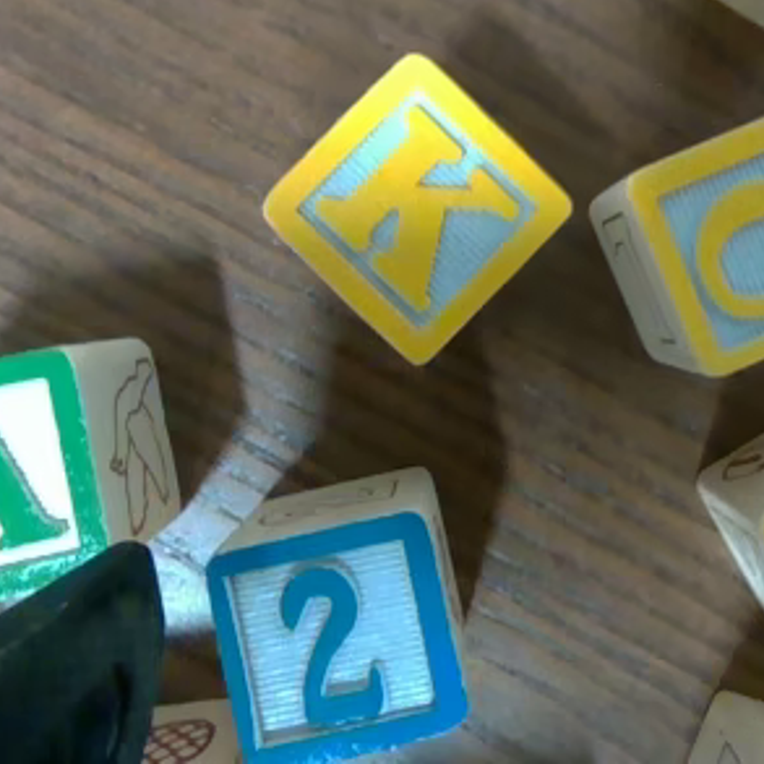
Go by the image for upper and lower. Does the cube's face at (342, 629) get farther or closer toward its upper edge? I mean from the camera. closer
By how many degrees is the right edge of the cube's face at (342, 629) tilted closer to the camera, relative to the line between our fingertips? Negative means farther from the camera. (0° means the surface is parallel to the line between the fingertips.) -2
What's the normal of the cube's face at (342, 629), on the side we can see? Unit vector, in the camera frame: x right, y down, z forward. [-0.09, 0.09, -0.99]
